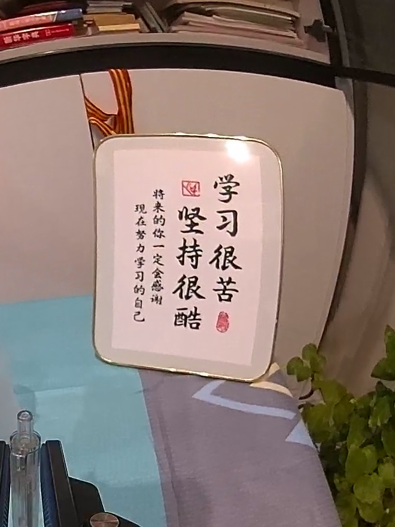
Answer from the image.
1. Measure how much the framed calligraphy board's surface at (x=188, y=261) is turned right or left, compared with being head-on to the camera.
2° left
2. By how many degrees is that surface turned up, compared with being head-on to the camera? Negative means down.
-1
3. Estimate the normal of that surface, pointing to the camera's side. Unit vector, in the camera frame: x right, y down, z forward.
[-0.01, 0.02, -1.00]
